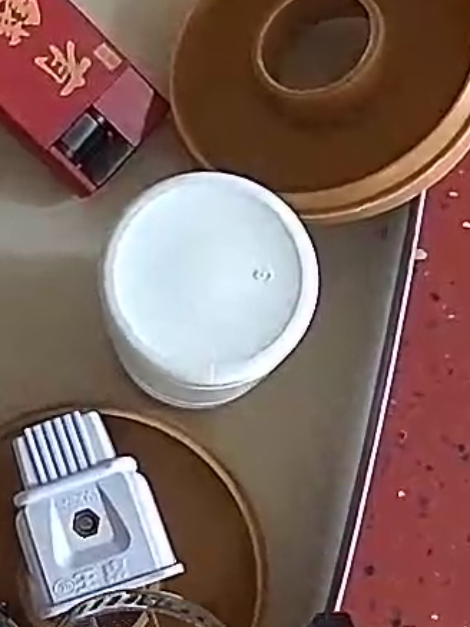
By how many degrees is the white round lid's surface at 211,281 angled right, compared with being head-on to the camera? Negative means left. 4
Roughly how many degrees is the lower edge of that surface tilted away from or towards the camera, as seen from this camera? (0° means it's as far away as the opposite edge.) Towards by 12°
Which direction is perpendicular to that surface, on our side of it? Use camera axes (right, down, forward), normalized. x=0.09, y=-0.18, z=-0.98
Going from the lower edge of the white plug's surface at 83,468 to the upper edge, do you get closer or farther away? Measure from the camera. Farther away
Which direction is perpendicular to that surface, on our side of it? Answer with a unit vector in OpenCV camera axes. x=0.01, y=-0.33, z=-0.94
